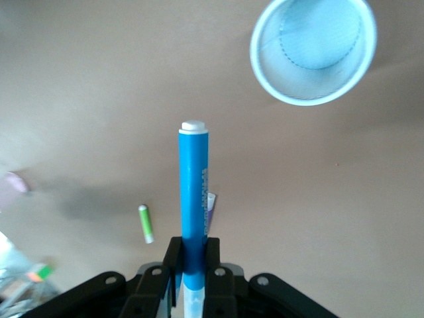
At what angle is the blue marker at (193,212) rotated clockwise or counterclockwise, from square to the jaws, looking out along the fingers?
CW by 2 degrees
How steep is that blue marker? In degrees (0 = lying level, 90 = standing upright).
21 degrees
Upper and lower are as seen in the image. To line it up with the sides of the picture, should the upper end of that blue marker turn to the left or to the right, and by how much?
0 degrees
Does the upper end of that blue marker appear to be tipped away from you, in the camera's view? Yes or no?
no
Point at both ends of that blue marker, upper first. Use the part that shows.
(193,120) and (194,317)
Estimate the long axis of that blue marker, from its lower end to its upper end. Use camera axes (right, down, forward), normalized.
(0.01, -0.97, -0.23)
